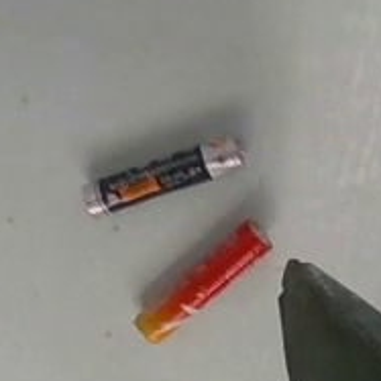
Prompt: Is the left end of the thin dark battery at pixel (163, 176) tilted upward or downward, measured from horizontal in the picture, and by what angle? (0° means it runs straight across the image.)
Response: downward by 19 deg

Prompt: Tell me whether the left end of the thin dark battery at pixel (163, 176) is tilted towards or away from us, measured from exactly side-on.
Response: away from us

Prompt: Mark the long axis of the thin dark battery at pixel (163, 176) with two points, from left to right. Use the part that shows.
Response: (84, 203) and (243, 149)

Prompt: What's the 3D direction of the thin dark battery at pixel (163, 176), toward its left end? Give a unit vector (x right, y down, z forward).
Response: x=-0.94, y=0.31, z=0.16

